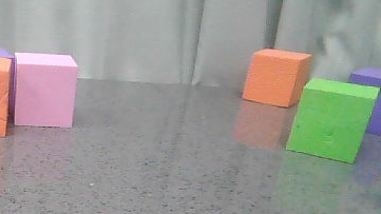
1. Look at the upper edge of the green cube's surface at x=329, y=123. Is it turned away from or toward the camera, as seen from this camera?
Toward
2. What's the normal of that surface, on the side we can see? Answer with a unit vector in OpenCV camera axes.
(-0.31, 0.18, -0.93)
